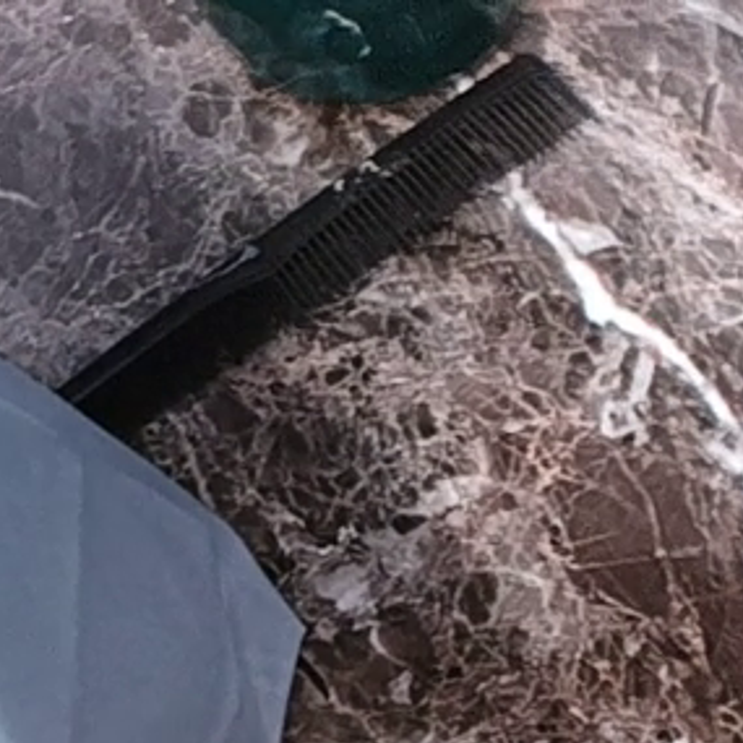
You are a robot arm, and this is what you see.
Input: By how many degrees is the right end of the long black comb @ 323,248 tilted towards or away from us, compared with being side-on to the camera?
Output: Away by 4 deg.
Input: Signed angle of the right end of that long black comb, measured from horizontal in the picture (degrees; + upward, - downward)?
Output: 35
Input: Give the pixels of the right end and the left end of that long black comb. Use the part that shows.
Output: 571,82 and 84,424
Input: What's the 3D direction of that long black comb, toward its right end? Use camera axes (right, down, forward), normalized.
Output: x=0.82, y=-0.57, z=0.02
